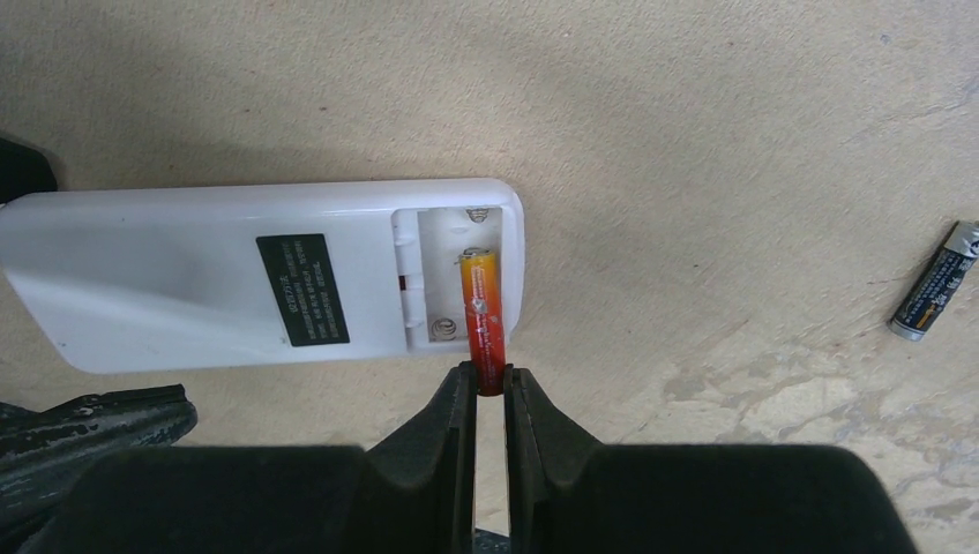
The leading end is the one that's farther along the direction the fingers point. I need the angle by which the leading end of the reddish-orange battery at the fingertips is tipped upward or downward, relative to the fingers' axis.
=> upward by 55 degrees
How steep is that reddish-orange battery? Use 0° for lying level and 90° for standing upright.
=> 18 degrees
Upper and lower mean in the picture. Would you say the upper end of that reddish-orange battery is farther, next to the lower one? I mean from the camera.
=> no
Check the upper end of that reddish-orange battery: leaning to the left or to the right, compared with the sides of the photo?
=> to the left
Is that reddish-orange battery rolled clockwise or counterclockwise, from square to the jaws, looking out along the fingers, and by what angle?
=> counterclockwise by 9 degrees
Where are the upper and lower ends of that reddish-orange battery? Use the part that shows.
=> [474, 248] and [495, 395]
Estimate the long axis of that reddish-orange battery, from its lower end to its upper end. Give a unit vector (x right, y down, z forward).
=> (-0.13, -0.97, -0.18)
